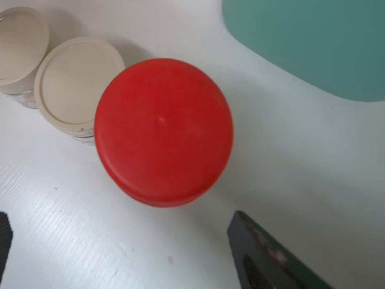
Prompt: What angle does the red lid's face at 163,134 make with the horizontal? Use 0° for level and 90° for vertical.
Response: 4°.

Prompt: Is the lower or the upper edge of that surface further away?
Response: The upper edge.

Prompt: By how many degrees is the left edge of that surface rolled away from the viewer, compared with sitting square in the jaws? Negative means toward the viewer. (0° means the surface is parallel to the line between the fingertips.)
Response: 7

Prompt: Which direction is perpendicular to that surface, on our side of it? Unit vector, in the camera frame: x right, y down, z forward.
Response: [0.20, -0.11, -0.97]

